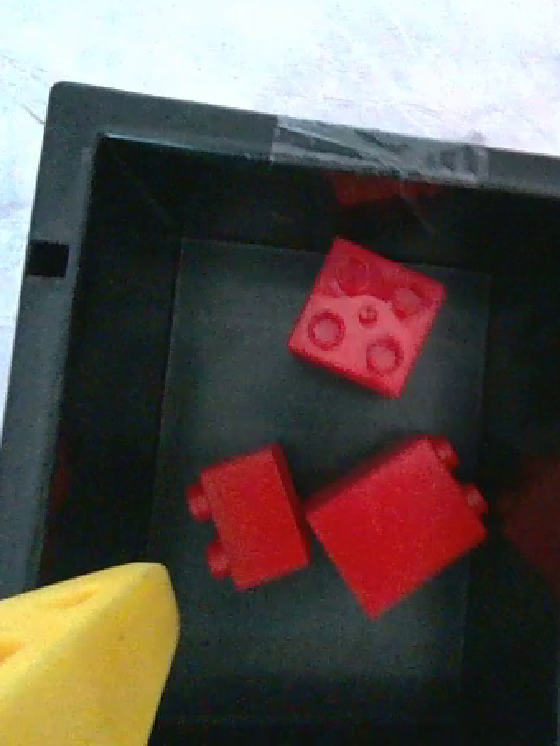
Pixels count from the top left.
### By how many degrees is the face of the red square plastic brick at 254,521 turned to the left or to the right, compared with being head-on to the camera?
To the left by 5 degrees

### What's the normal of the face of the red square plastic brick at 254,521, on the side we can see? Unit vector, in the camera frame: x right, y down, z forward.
[-0.05, 0.01, -1.00]

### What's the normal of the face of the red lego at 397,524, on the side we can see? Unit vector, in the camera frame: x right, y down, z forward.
[-0.02, -0.03, -1.00]

